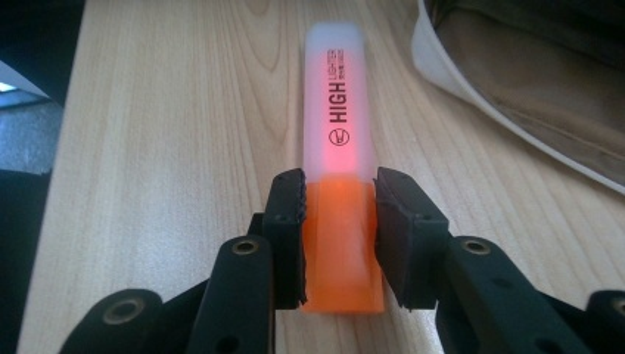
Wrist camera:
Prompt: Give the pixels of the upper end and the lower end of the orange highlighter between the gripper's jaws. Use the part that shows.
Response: (337, 22) and (342, 312)

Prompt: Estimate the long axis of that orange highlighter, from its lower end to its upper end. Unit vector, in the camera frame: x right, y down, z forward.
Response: [0.03, -0.83, 0.56]

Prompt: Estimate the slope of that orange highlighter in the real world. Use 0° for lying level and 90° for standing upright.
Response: 9°.

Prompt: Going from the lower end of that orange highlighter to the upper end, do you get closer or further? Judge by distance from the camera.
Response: Further.

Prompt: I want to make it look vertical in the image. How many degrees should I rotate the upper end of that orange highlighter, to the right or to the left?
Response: Turn it 1° right.

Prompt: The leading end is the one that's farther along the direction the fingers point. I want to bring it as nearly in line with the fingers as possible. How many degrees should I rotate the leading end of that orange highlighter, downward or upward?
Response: Turn it 38° down.

